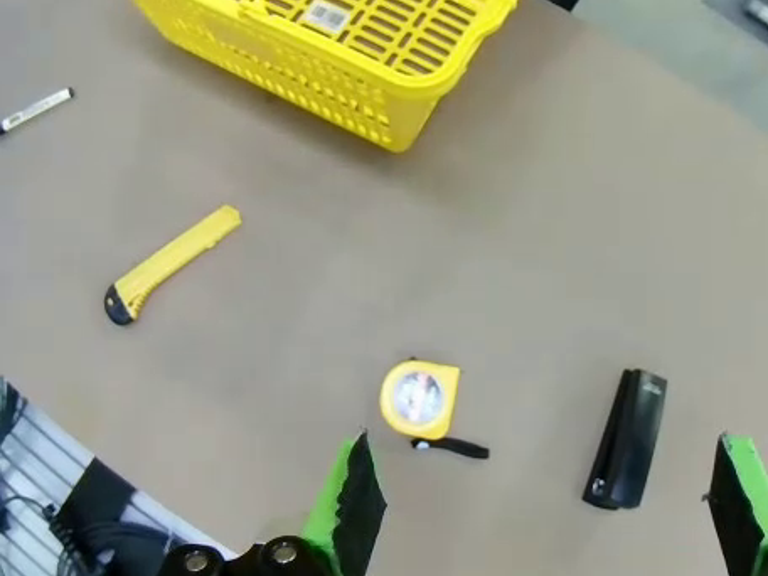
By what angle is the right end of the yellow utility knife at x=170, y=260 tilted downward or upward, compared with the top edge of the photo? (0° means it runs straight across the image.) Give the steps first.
Ends: right x=237, y=211; left x=105, y=311
Result: 37 deg upward
